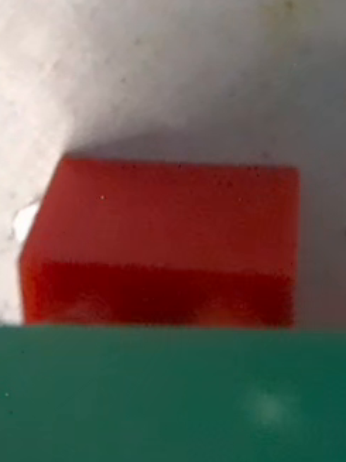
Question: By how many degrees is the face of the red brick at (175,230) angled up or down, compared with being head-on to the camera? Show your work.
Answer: Normal (right, down, forward): [0.02, -0.83, -0.56]
Result: up by 56°

